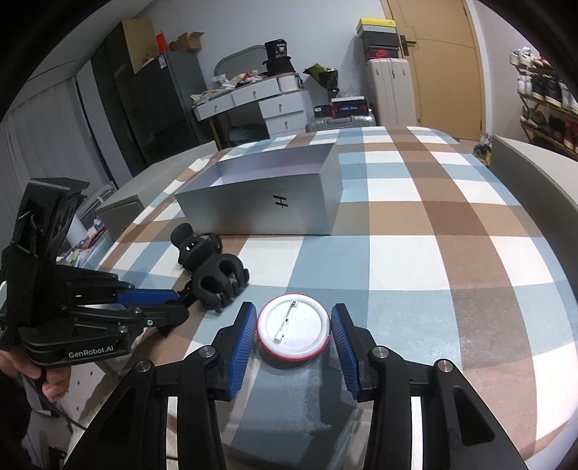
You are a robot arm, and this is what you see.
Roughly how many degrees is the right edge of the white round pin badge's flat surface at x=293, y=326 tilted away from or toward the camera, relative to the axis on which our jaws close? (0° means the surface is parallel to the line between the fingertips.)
4 degrees toward

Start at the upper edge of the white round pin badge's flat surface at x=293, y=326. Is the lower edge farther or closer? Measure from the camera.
closer

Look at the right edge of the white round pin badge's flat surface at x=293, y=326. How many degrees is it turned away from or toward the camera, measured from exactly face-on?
4 degrees toward

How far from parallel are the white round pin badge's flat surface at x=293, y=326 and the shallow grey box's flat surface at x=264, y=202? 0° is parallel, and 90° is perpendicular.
84 degrees

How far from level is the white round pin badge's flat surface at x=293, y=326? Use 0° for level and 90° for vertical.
12 degrees

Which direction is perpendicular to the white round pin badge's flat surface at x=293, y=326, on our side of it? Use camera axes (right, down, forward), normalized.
(-0.08, -0.69, -0.71)

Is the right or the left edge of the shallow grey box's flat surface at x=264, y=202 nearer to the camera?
right

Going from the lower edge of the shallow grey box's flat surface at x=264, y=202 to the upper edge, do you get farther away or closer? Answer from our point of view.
closer

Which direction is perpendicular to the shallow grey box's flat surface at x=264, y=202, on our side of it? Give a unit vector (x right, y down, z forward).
(-0.31, 0.63, -0.72)

